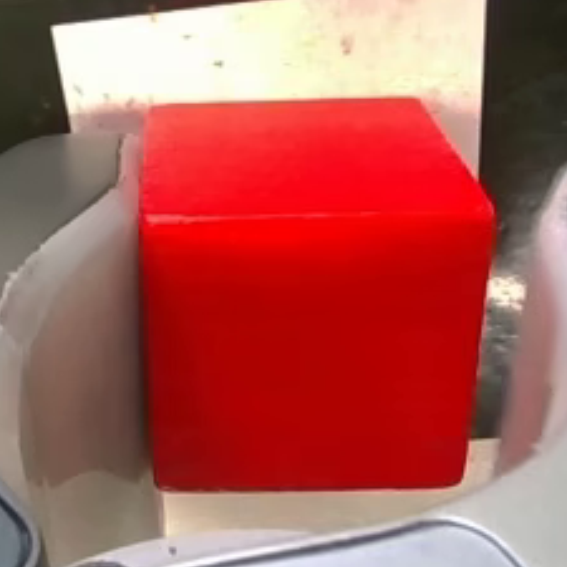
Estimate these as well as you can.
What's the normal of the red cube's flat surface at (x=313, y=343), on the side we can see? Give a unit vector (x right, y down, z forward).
(0.09, 0.46, -0.89)
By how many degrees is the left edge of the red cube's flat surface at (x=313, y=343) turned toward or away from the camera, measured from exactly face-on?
toward the camera by 8 degrees
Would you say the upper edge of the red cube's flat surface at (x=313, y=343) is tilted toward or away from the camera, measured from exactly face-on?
toward the camera
